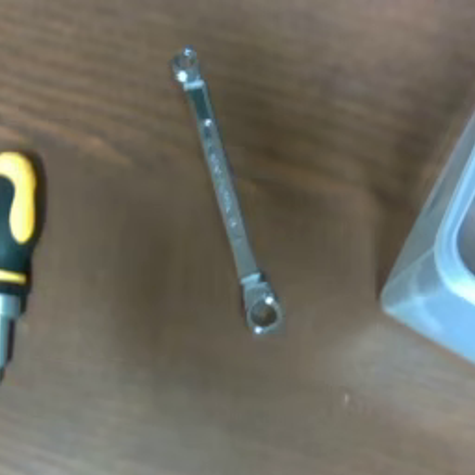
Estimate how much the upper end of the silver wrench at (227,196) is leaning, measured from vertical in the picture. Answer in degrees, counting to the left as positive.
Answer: 16
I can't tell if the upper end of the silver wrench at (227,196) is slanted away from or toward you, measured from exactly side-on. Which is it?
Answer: away from me
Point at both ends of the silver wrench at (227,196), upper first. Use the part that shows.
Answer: (183,49) and (266,332)
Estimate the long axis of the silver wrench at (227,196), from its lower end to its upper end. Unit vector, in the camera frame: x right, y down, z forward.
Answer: [-0.28, -0.93, 0.25]
